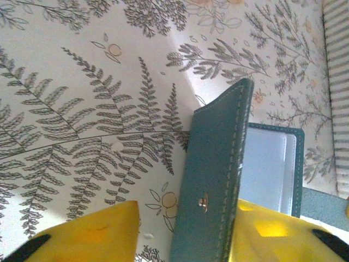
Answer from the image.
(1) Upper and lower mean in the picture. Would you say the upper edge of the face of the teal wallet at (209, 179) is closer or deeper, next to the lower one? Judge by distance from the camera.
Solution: deeper
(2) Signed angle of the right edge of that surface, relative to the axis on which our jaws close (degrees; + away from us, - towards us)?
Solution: -71
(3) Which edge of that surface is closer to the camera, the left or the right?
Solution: the right edge
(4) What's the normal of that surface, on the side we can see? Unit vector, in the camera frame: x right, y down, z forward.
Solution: [-0.95, -0.21, -0.21]
